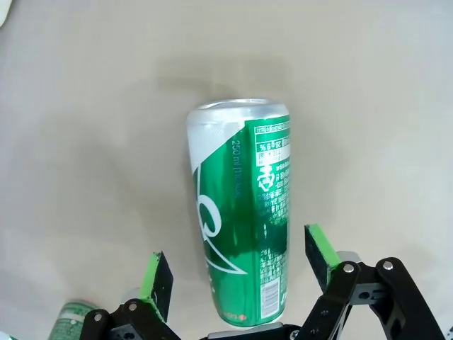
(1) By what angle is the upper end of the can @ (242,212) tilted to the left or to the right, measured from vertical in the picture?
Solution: 4 degrees left
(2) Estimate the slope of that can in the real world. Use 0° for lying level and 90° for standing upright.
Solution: 4 degrees
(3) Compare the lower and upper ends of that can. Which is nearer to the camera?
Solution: upper
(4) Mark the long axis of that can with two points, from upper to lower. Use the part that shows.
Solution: (233,99) and (250,326)
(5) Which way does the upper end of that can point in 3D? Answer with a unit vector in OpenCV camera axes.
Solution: x=-0.09, y=-0.97, z=-0.24
